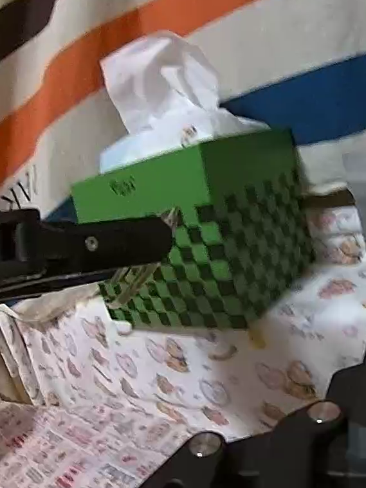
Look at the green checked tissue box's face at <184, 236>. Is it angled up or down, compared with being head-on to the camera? Down
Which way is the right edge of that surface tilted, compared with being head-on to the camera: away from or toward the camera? Toward
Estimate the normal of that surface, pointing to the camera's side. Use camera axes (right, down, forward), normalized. x=-0.64, y=0.34, z=-0.69
